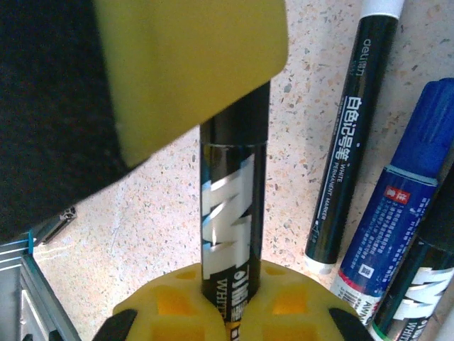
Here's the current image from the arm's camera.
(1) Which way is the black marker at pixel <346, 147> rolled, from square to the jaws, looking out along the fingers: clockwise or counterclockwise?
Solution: clockwise
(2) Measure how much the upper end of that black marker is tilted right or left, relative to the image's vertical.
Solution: right by 15°
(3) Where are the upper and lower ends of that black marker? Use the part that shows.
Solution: <385, 0> and <313, 271>
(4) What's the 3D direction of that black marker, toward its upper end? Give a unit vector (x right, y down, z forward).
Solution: (0.17, -0.96, -0.21)
